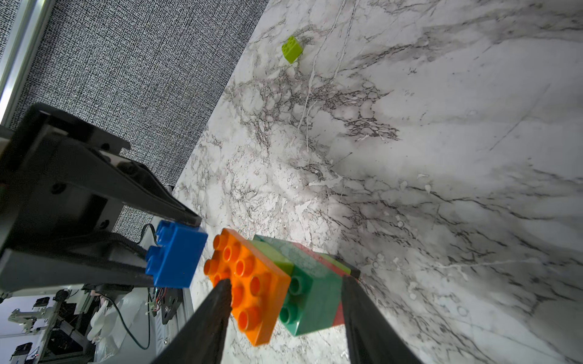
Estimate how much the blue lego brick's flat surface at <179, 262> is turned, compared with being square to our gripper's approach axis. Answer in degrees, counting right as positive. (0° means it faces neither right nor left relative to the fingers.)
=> 40
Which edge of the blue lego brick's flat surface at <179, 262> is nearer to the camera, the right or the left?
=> The left edge.
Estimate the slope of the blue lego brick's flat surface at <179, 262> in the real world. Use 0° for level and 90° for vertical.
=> 85 deg.
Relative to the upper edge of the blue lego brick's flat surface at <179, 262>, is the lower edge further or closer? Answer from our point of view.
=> Further.
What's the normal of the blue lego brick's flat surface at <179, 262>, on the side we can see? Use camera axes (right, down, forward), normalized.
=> (0.63, 0.08, -0.77)
